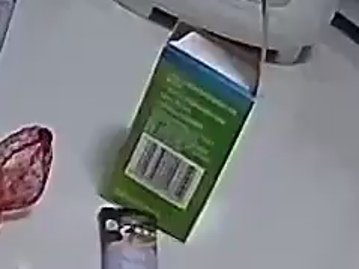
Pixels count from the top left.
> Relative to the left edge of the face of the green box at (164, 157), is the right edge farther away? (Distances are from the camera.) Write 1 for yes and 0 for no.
0
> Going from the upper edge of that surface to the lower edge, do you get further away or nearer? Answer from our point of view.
further away
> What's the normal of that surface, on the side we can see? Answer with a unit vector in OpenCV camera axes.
(-0.25, 0.29, -0.92)
